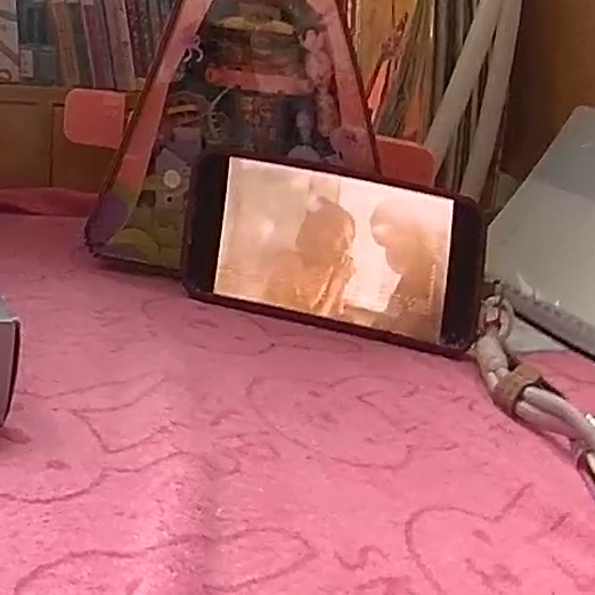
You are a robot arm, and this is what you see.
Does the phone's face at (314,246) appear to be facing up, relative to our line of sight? yes
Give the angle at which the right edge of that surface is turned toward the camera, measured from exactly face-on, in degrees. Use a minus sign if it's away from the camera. -3
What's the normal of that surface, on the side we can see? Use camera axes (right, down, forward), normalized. [0.04, -0.11, -0.99]
